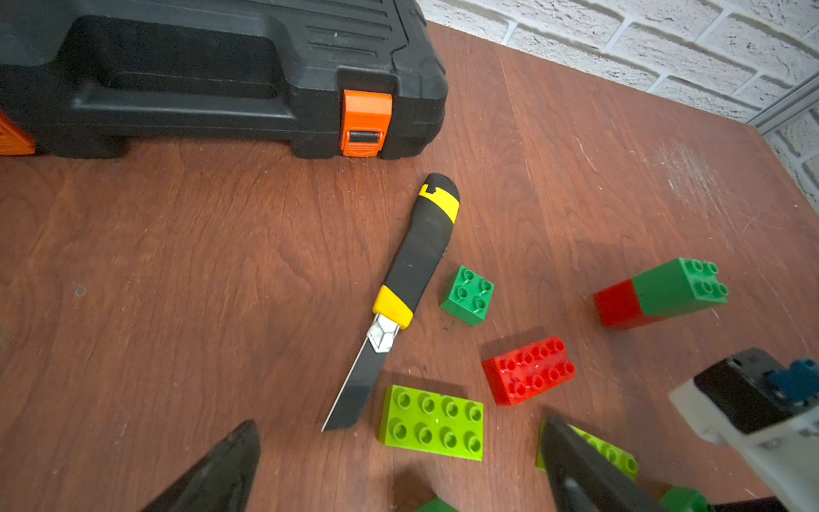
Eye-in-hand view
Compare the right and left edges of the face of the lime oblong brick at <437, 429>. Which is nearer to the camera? Left
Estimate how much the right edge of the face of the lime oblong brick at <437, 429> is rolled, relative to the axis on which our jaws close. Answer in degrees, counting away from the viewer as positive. 16
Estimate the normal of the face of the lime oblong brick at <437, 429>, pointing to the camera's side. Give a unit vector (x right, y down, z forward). (0.29, -0.53, -0.80)
